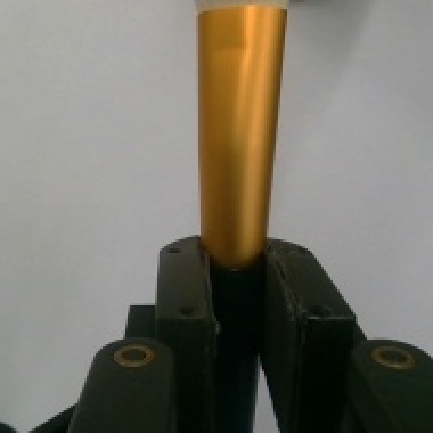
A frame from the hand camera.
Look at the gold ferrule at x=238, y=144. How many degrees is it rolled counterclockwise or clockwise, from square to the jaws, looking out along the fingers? 0 degrees
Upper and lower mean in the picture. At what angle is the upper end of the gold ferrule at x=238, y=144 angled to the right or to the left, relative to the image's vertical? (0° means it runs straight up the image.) 3 degrees to the right
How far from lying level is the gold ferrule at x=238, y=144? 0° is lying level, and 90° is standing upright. 38 degrees
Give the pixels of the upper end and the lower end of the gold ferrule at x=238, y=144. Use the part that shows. x=244, y=5 and x=233, y=268
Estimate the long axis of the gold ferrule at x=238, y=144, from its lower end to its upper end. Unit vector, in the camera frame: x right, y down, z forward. x=0.03, y=-0.97, z=-0.25
